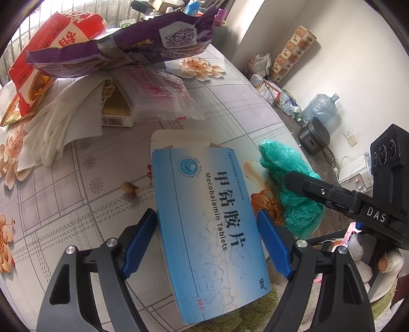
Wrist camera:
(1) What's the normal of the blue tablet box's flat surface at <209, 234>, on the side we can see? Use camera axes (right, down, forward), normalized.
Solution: [0.25, -0.48, -0.84]
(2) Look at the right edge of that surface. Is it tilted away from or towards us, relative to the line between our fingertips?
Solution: away
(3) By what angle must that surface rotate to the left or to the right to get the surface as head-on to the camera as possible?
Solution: turn it left by 16 degrees
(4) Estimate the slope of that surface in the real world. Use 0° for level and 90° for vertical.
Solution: 3 degrees
